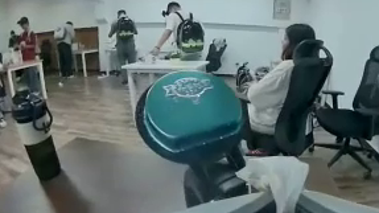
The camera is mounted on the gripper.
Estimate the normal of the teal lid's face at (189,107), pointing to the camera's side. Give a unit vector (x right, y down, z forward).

x=0.01, y=-0.55, z=-0.83

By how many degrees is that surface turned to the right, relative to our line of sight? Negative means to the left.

1

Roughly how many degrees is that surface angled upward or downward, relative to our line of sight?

33 deg upward

